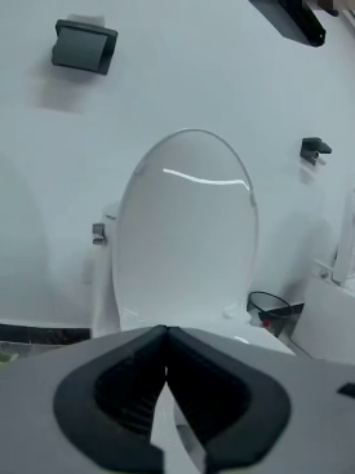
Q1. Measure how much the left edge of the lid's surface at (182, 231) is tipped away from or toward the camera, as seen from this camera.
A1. toward by 27°

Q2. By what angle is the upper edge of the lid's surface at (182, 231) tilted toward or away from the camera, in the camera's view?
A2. toward by 5°

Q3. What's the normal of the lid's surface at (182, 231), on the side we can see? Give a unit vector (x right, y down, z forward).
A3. [0.42, 0.11, -0.90]

